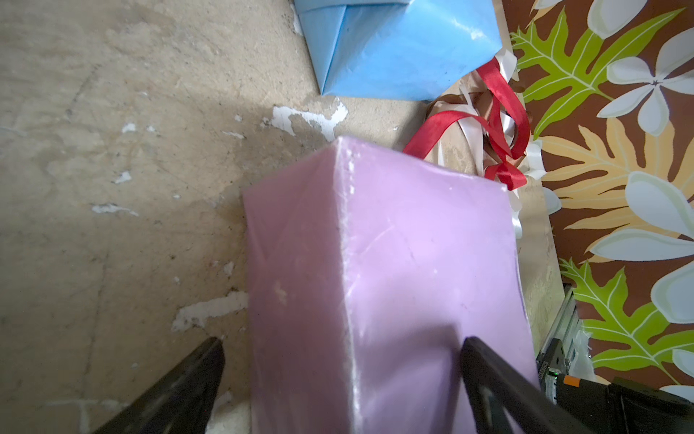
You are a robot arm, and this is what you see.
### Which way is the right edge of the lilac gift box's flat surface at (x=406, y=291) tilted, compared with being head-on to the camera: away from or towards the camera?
Away from the camera.

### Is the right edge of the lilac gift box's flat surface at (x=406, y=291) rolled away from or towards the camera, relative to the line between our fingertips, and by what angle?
Away from the camera by 37°.

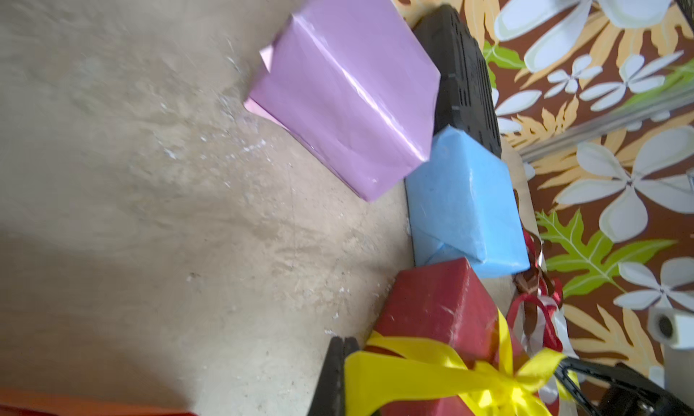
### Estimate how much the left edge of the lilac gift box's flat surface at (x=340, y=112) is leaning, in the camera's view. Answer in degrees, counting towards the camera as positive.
-19

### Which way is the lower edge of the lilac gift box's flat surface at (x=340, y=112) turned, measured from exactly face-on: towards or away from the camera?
Away from the camera.

